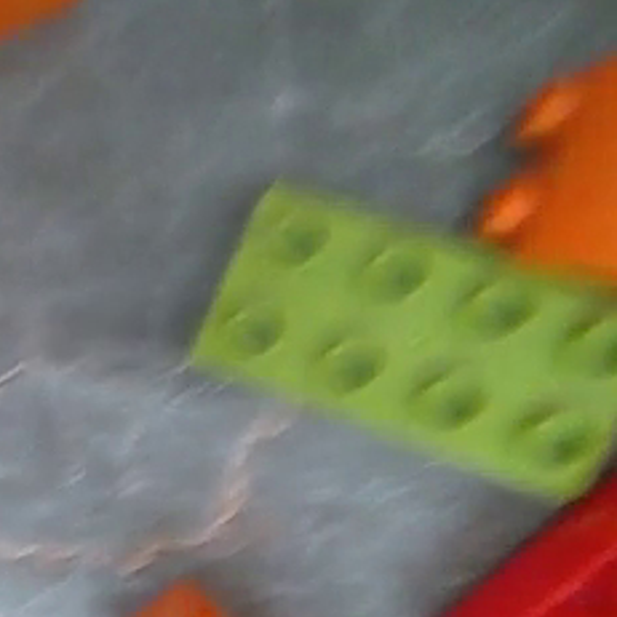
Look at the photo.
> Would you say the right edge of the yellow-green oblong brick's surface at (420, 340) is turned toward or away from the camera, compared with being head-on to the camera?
Away from the camera.
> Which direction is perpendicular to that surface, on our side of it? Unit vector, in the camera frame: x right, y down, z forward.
(0.14, -0.02, -0.99)
